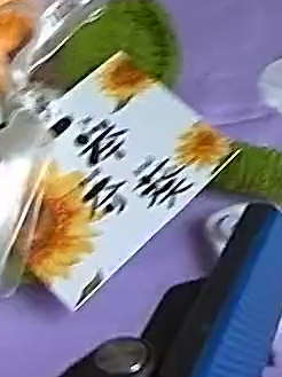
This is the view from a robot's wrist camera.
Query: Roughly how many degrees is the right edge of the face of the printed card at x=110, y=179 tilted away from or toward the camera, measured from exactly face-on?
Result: 13° toward
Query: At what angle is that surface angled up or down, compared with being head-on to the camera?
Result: 30° up
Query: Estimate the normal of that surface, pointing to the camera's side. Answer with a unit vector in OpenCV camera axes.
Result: [-0.16, -0.49, -0.86]
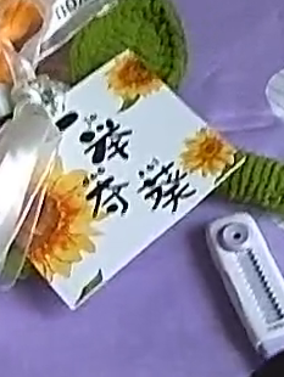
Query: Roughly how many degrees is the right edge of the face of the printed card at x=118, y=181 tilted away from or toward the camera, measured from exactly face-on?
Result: 8° toward
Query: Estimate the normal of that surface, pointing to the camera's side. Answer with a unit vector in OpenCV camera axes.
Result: [-0.10, -0.48, -0.87]
